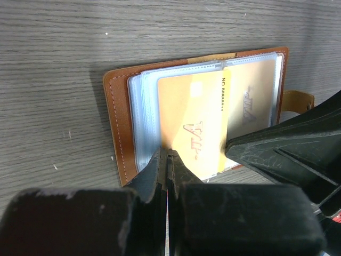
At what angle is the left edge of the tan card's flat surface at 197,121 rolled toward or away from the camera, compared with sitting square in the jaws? Toward the camera by 24 degrees.
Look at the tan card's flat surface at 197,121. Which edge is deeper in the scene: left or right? The right edge.
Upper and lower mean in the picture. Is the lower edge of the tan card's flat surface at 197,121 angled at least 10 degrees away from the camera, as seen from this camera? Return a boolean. True
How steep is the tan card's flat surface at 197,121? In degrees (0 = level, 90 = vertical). 4 degrees.
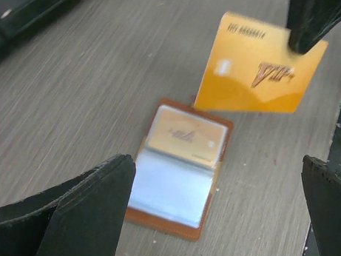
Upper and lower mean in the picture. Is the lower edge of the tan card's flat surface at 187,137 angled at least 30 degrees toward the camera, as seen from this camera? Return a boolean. False
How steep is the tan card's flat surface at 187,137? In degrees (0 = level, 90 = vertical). 0 degrees.
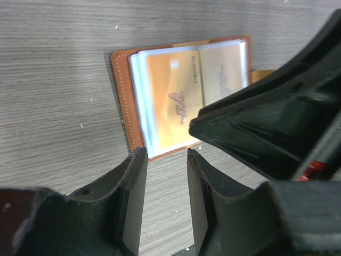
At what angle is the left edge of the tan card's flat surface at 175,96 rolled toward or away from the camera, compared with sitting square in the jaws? Toward the camera by 27 degrees.
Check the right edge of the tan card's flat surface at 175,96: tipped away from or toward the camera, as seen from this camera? Away from the camera.
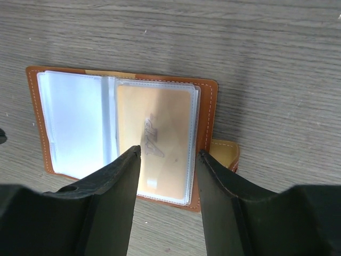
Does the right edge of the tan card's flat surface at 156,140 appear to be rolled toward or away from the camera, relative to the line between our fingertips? Toward the camera.
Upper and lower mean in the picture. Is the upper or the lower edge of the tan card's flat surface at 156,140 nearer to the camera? The upper edge.
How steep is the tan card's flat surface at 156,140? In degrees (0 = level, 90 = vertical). 1 degree.
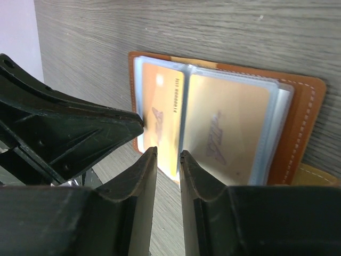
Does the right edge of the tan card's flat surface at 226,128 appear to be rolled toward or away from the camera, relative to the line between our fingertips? Toward the camera.
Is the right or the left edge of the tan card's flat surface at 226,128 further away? The left edge.
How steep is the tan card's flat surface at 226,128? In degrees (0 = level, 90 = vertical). 1 degree.
